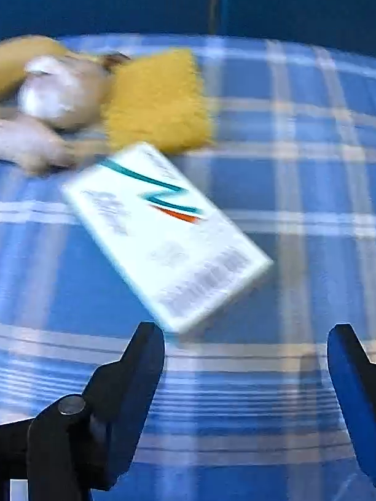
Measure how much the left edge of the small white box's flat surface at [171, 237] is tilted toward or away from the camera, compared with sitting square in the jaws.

5 degrees toward.

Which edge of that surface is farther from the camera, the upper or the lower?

Upper.

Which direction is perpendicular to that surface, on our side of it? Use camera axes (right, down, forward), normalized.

(-0.04, -0.49, -0.87)

